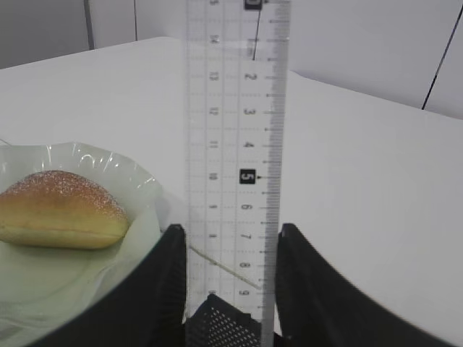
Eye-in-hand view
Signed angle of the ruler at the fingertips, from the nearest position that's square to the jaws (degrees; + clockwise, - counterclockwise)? 1
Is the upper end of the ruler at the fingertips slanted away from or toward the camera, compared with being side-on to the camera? toward
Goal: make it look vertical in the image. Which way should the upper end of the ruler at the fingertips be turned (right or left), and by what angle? turn it left by 1°
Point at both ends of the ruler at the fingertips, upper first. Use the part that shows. (238,0) and (232,345)
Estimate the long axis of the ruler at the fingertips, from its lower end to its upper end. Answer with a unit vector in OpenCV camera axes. x=0.01, y=-0.96, z=-0.30
